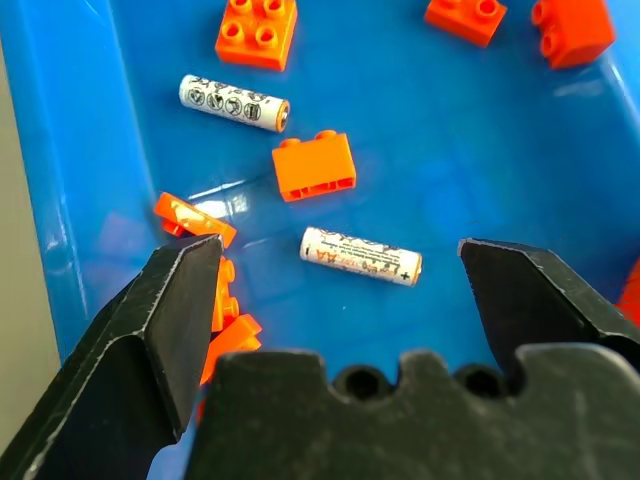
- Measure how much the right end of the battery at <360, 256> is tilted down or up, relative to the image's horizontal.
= down by 15°
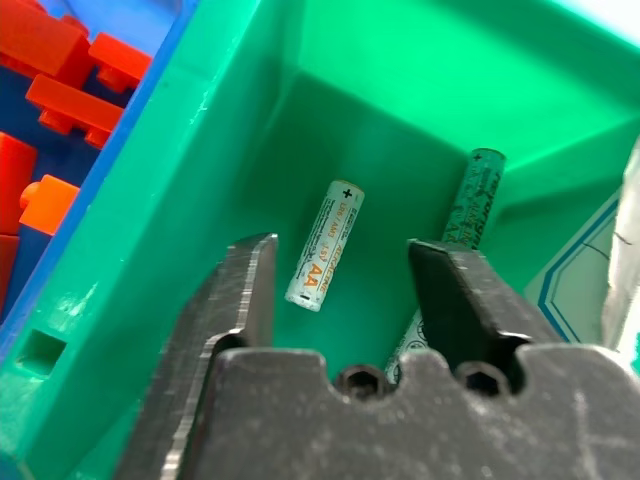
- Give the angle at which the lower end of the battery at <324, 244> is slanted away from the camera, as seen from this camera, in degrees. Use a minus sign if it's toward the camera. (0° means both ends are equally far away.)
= -10
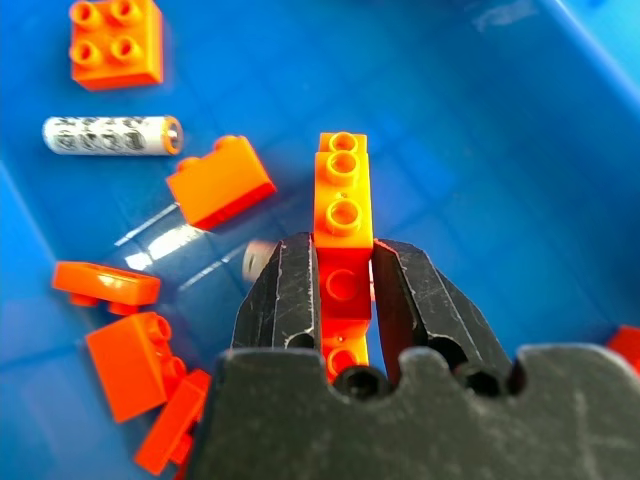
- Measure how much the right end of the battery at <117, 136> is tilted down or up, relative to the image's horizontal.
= up by 1°
